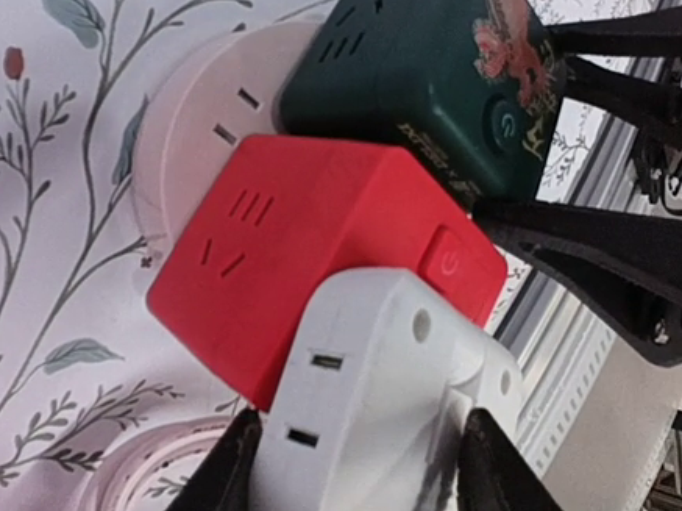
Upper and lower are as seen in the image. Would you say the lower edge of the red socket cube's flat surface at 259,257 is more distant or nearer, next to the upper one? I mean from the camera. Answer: nearer
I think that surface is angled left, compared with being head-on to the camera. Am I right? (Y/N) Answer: Y
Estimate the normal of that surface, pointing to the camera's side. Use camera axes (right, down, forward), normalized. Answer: [-0.61, -0.42, -0.68]
